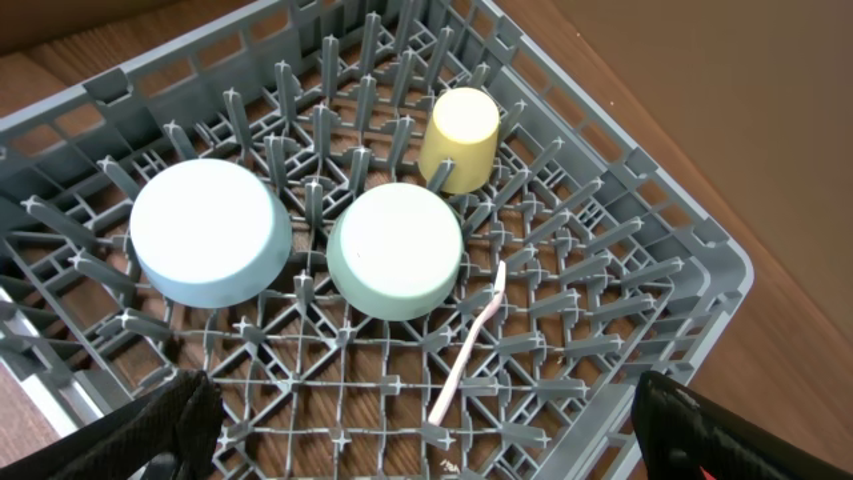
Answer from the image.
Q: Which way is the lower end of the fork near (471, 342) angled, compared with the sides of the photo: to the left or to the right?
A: left
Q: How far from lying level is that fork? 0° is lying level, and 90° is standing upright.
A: 6 degrees
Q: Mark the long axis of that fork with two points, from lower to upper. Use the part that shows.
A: (430, 423) and (510, 265)
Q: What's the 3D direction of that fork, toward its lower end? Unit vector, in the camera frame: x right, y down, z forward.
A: [-0.48, 0.84, -0.26]
